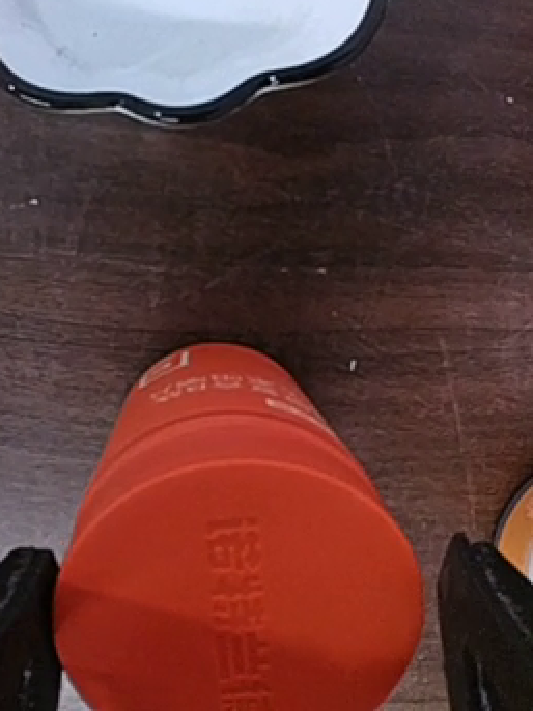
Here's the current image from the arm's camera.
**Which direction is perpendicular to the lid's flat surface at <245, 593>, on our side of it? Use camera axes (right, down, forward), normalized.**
x=0.11, y=0.14, z=-0.98

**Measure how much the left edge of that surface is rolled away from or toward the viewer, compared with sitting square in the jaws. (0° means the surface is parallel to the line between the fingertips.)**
Toward by 5 deg.

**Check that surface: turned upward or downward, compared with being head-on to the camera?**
Down.

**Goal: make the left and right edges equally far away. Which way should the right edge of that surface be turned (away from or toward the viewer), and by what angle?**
Turn it toward the viewer by 5 deg.

